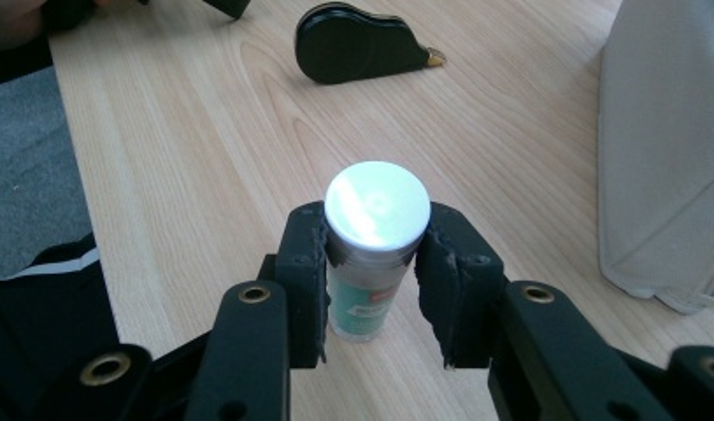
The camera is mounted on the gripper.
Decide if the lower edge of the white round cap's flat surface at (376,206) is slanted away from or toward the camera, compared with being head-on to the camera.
toward the camera
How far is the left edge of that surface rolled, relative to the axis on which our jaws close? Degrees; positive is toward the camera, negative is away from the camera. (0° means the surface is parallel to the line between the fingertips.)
-1
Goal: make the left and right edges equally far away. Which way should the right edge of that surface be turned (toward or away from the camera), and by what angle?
turn it toward the camera by 5°
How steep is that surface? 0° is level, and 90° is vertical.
1°
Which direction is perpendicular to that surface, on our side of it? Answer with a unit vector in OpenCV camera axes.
(0.03, -0.52, -0.86)
